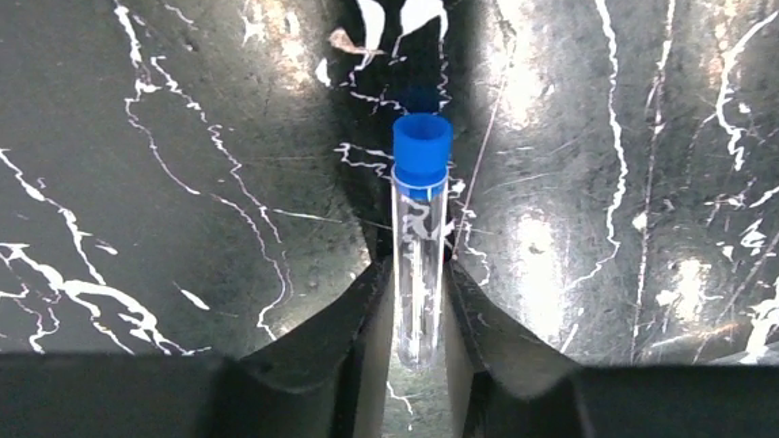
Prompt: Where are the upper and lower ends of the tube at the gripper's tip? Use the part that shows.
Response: (x=421, y=114) and (x=416, y=369)

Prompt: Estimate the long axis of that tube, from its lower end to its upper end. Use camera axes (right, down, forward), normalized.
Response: [-0.03, -0.67, -0.74]

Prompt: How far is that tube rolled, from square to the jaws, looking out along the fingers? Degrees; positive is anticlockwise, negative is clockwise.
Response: 0

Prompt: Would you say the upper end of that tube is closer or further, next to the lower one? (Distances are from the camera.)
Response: closer

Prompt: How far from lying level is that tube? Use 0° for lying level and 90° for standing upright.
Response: 6 deg

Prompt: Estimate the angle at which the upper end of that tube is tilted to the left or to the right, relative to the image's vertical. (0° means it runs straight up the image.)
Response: 1 deg right

